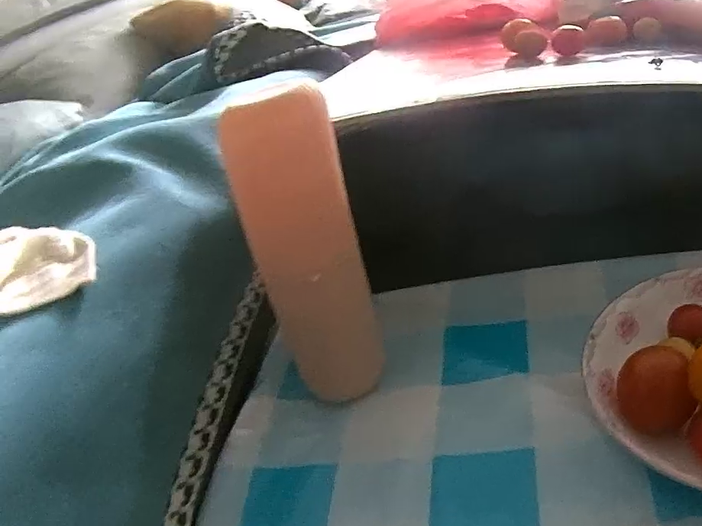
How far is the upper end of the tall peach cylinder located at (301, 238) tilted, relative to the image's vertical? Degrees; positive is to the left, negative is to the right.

17

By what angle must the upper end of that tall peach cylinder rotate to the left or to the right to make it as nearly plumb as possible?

Turn it left by 3 degrees

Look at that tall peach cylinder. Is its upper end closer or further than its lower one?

Closer

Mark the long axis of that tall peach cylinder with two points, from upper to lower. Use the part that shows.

(260, 75) and (357, 398)

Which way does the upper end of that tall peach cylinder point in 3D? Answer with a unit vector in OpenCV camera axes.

[-0.27, -0.86, -0.44]

